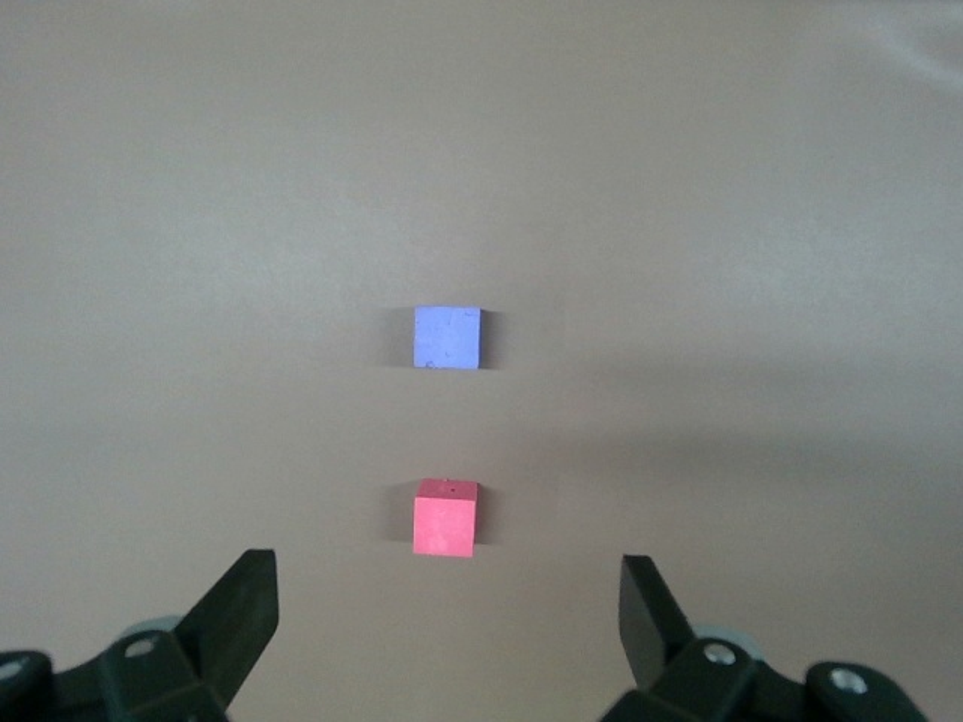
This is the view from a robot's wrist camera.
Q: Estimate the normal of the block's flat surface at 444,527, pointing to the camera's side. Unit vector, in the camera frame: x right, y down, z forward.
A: [-0.03, 0.08, -1.00]
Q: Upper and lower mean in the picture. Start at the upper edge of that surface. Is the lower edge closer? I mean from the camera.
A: No
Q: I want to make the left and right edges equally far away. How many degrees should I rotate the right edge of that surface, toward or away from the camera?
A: Turn it away from the camera by 5 degrees
